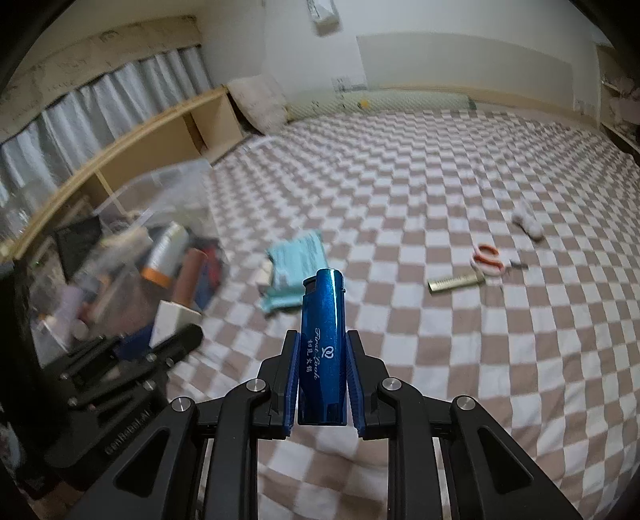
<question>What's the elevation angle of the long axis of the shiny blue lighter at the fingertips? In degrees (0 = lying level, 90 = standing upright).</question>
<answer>11 degrees</answer>
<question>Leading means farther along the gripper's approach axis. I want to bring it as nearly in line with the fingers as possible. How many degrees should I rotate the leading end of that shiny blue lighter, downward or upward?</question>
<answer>turn it down by 44 degrees</answer>
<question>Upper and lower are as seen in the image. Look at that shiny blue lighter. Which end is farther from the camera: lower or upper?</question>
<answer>upper</answer>
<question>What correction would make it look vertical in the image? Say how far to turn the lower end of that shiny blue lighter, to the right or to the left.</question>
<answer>turn it right by 2 degrees</answer>
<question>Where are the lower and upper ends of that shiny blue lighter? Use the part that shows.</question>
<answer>column 321, row 426 and column 327, row 268</answer>
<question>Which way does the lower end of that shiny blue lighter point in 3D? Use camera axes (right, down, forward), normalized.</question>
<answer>[-0.04, 0.83, -0.56]</answer>
